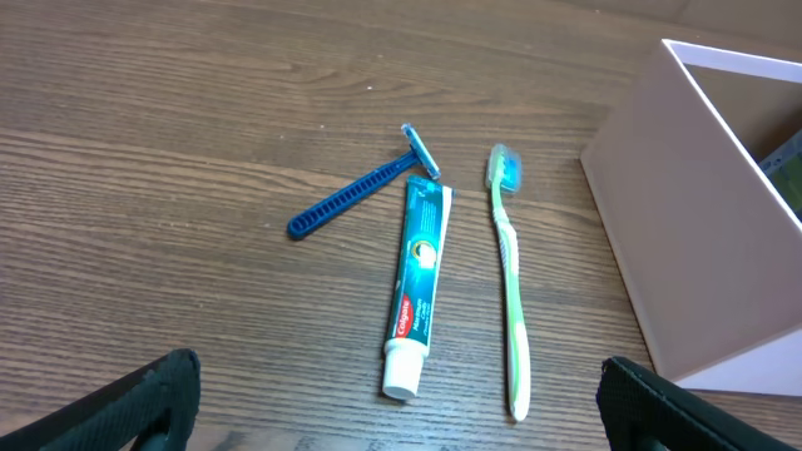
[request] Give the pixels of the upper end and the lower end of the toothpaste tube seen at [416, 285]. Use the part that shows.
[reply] [433, 178] and [399, 399]
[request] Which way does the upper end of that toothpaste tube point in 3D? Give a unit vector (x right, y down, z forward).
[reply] [0.15, -0.73, 0.66]
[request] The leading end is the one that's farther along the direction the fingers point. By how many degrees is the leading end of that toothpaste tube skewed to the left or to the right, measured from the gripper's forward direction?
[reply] 9° right
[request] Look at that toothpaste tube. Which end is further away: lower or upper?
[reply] upper
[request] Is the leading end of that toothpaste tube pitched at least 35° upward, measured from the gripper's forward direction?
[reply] no
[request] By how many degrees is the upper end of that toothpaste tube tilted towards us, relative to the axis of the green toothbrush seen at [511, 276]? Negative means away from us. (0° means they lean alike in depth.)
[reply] -3
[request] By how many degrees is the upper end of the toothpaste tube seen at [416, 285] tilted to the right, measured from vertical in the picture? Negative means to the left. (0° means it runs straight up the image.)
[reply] 9
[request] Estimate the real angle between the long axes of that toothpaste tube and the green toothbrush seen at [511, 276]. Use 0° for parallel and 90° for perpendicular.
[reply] 5°
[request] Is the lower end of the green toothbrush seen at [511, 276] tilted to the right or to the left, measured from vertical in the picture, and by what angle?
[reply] 5° right
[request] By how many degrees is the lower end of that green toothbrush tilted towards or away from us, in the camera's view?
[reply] 35° towards
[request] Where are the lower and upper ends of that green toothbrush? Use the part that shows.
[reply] [524, 420] and [498, 144]
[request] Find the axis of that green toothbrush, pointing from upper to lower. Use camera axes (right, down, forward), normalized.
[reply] [-0.08, 0.78, -0.62]
